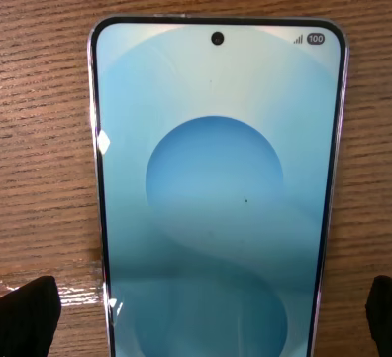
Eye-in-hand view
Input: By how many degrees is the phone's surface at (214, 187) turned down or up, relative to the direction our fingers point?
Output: 11° up
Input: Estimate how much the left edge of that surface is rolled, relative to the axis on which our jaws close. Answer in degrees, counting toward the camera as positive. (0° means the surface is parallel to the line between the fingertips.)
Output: 1
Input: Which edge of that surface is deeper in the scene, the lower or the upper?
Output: the lower edge
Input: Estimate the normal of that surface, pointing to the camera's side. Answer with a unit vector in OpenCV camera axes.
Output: [-0.04, 0.26, -0.97]
